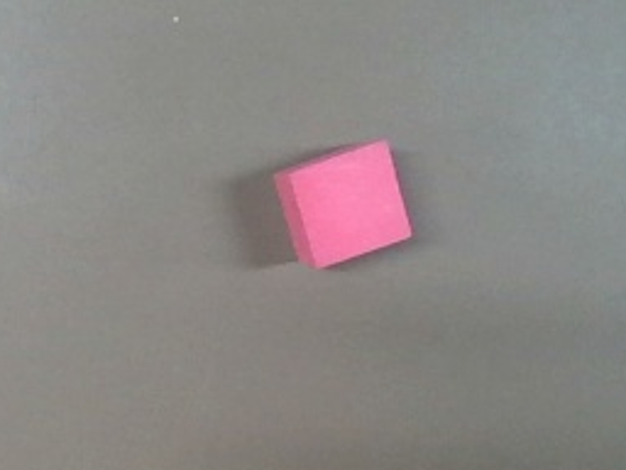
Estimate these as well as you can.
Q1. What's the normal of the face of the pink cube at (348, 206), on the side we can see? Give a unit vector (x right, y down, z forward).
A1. x=0.13, y=0.04, z=-0.99

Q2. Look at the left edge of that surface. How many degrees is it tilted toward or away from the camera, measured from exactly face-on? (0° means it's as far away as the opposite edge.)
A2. 10° toward.

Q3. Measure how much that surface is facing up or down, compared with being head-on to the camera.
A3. 1° down.

